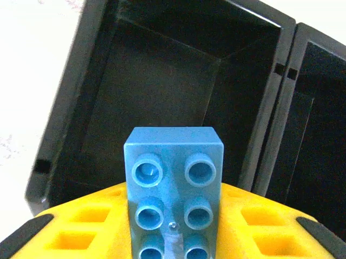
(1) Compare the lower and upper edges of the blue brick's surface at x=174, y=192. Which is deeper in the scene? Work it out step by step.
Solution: Normal (right, down, forward): (0.02, 0.22, -0.98)
Result: Lower
